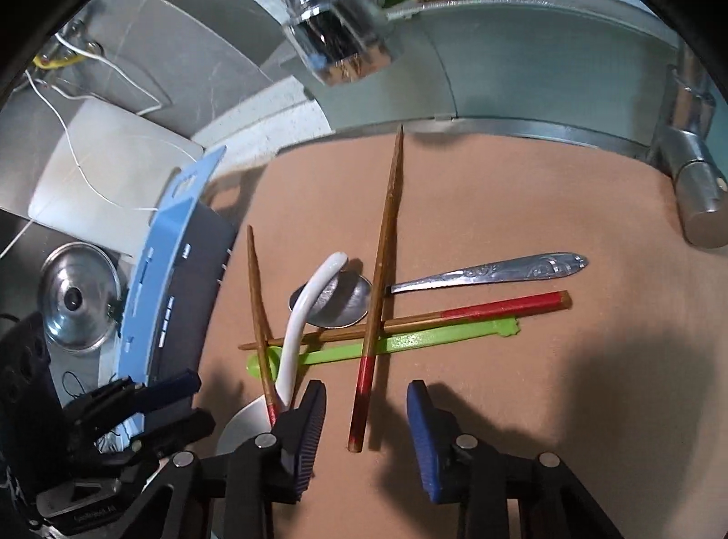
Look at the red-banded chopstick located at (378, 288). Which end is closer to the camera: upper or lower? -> The lower end
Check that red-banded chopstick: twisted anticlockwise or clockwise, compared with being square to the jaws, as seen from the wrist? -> Clockwise
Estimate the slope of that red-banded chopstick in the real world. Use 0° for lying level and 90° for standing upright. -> 4 degrees
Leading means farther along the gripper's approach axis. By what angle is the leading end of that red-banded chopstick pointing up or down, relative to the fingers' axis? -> 61 degrees up
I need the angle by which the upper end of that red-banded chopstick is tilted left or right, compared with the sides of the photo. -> 9 degrees right
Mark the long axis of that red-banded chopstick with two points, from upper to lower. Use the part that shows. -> (402, 125) and (352, 452)
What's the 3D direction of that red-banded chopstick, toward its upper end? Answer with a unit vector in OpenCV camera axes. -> [0.16, -0.91, 0.39]
